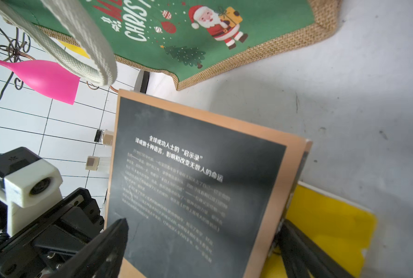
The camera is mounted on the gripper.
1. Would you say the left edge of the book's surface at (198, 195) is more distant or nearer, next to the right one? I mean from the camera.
more distant
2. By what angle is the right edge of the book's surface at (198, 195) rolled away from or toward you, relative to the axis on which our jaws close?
toward me by 28 deg
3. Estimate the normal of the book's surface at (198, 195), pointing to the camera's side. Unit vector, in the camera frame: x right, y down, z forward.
[-0.45, 0.06, -0.89]
